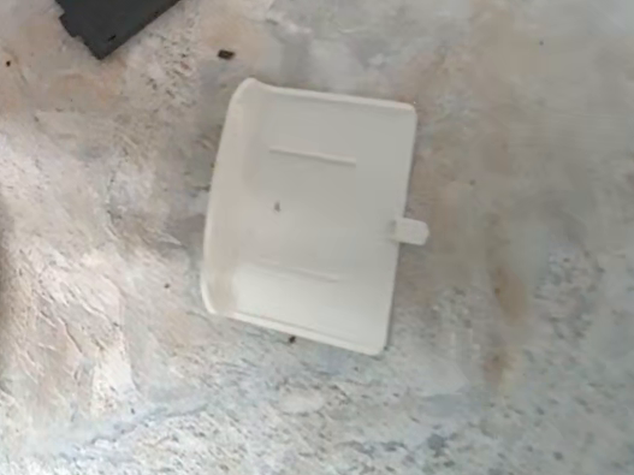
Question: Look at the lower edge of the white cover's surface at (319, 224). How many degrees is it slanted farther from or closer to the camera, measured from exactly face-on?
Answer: closer to the camera by 4 deg

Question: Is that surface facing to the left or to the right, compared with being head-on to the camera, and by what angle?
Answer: 0 deg

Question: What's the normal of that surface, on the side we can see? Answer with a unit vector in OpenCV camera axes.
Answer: (0.00, -0.06, -1.00)

